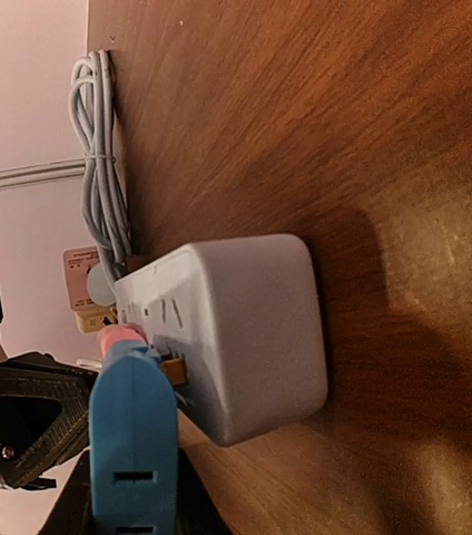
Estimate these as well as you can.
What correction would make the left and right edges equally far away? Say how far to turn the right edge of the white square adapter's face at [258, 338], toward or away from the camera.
Turn it 28° toward the camera
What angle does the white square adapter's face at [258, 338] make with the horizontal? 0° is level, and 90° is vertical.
90°
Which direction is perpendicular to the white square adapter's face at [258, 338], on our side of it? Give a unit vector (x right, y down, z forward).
(0.41, -0.07, -0.91)
